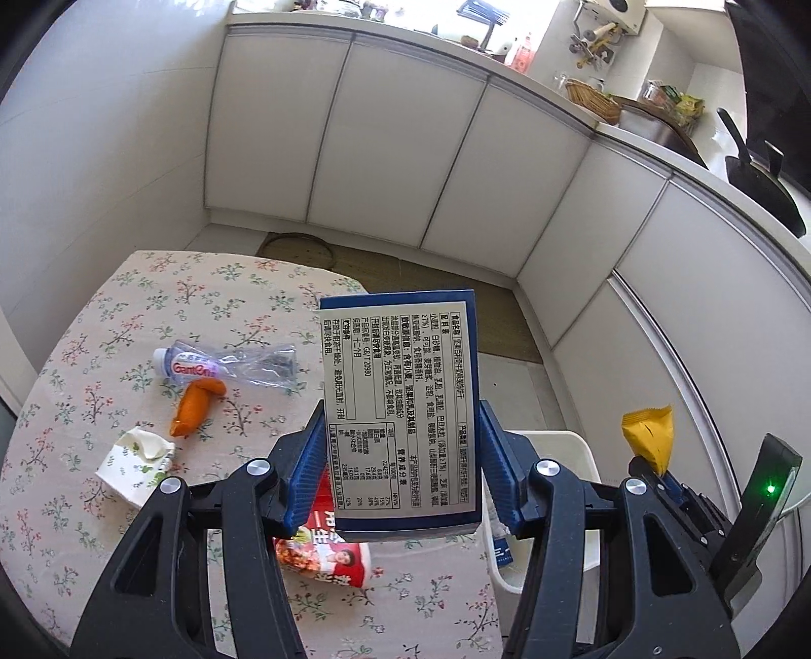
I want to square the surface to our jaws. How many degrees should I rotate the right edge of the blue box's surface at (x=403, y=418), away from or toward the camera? turn it 1° away from the camera
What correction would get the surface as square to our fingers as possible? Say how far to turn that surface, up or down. turn it 22° down
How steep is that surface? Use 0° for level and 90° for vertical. 41°
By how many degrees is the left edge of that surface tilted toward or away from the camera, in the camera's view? 0°
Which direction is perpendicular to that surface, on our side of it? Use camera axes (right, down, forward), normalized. (0.01, -0.12, -0.99)
